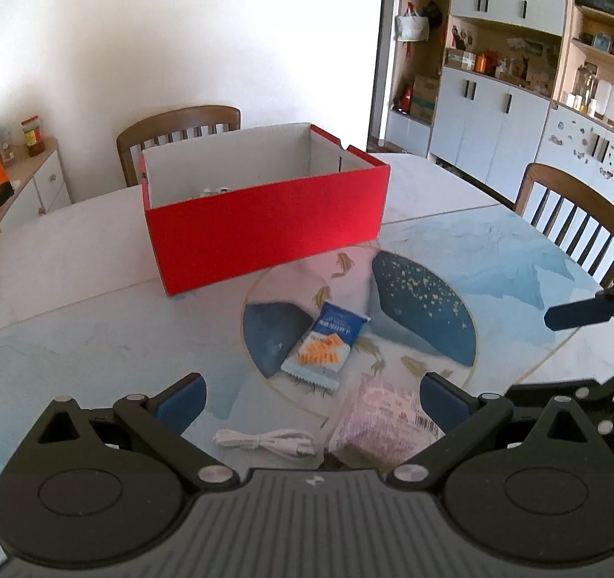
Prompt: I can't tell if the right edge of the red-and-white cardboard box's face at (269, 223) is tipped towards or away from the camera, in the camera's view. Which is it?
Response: away from the camera

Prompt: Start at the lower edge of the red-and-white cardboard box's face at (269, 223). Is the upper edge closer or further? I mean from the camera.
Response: closer

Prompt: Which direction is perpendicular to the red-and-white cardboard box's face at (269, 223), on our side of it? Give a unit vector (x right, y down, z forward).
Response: [0.45, 0.65, -0.62]

